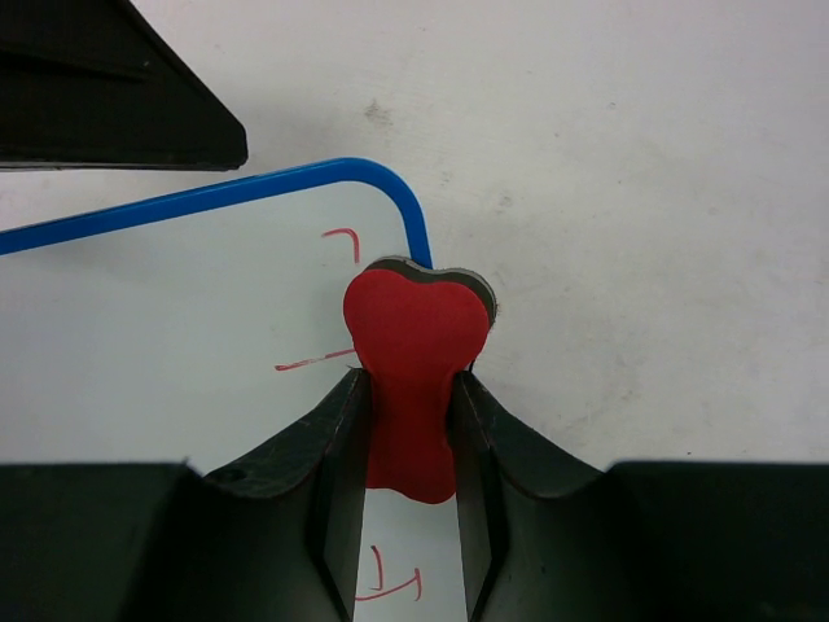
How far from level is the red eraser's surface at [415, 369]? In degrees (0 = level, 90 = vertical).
25 degrees

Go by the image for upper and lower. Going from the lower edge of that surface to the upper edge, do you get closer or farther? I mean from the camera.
closer

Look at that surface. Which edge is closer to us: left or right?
the right edge

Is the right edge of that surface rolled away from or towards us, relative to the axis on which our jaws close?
towards

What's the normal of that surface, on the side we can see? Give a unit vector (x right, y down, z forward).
x=-0.15, y=0.22, z=-0.96

